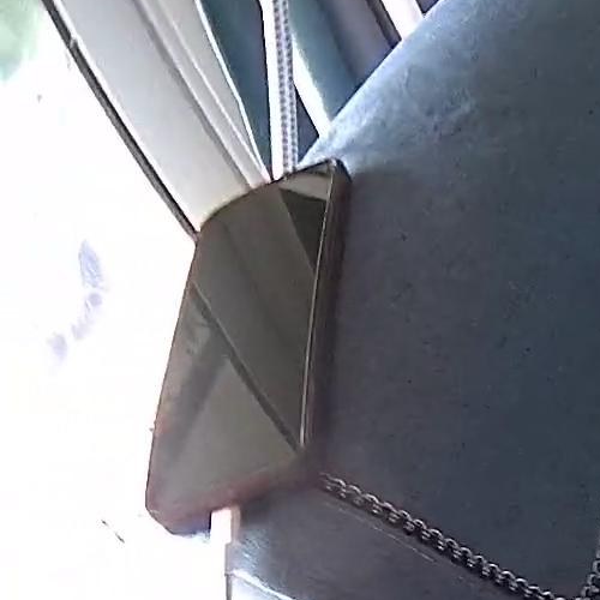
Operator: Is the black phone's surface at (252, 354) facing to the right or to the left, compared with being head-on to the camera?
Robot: to the left
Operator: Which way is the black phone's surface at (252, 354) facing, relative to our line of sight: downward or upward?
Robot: upward
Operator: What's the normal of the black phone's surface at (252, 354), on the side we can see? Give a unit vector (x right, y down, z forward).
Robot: x=-0.45, y=-0.67, z=-0.59
